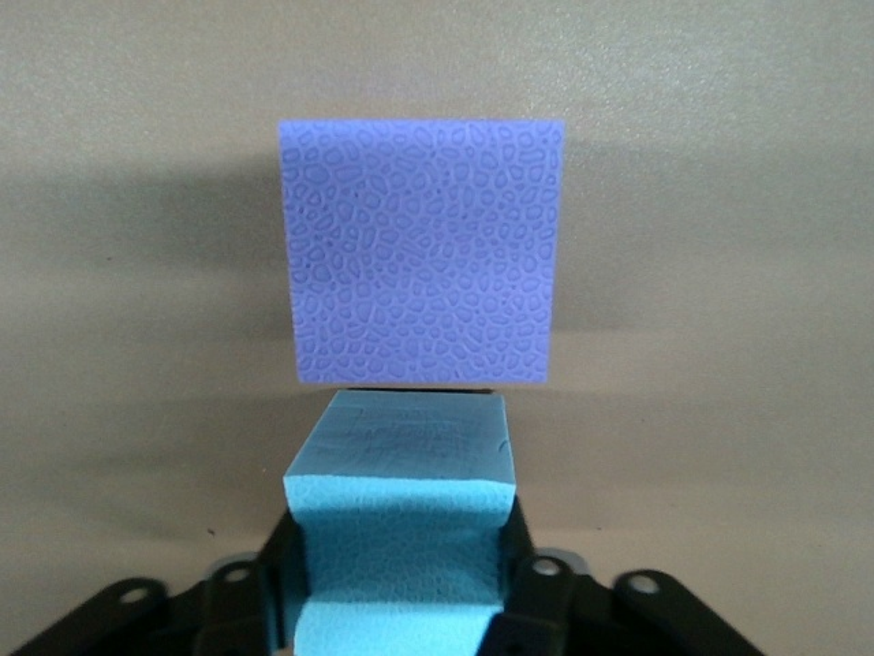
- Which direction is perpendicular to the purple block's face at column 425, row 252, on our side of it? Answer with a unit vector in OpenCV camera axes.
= [-0.01, 0.30, -0.95]
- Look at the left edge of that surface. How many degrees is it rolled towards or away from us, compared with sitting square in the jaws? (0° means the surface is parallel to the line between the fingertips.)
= 1 degree away
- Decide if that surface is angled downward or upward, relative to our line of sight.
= down
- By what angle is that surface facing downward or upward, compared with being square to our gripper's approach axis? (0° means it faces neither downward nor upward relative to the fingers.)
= 11 degrees down
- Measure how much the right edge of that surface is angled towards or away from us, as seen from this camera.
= 2 degrees towards
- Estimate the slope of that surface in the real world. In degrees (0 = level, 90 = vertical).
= 1 degree
